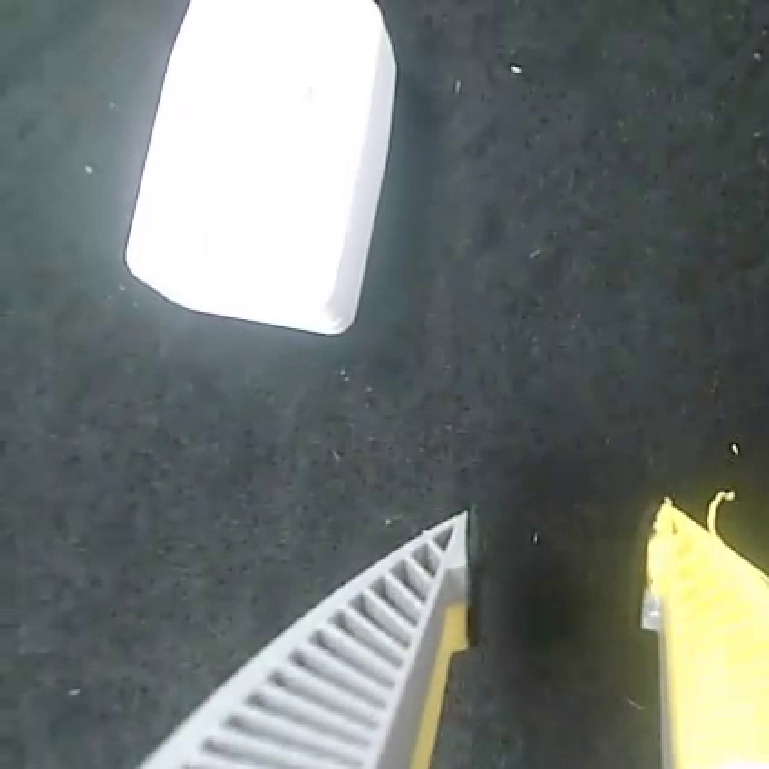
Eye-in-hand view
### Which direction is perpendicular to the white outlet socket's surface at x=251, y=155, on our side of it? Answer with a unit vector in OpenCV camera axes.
[-0.14, -0.13, -0.98]

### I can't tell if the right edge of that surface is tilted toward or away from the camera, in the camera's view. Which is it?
toward the camera

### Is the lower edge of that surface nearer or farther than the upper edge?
nearer

